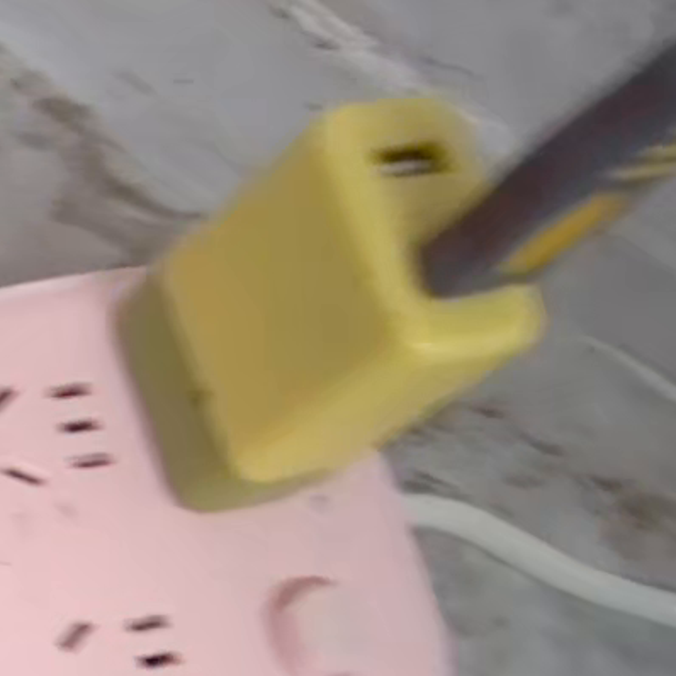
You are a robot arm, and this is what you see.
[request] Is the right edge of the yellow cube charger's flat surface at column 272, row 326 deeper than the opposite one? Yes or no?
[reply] no
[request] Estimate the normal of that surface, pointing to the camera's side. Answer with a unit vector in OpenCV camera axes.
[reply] [-0.64, 0.04, -0.77]
